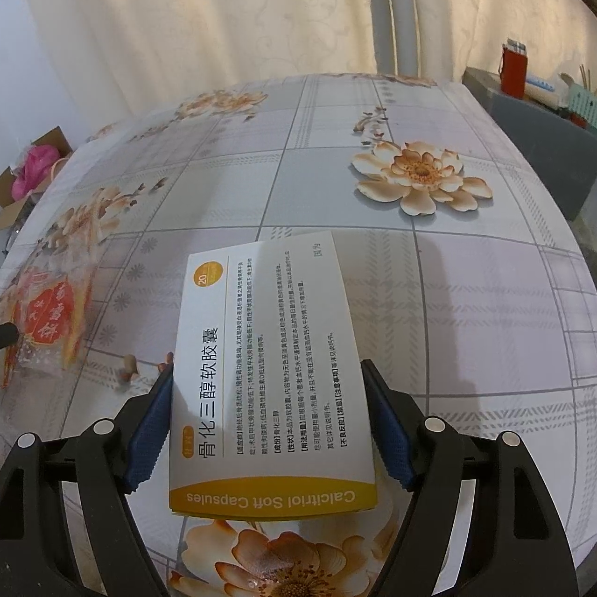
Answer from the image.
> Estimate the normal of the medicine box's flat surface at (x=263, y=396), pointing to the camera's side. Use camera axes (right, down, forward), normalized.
(-0.03, -0.58, -0.82)
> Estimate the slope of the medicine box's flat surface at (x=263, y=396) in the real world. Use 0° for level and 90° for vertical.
7°.
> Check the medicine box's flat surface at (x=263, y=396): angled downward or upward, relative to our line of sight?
Up.
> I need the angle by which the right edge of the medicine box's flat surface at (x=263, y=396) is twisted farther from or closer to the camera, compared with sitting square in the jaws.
Closer by 7°.
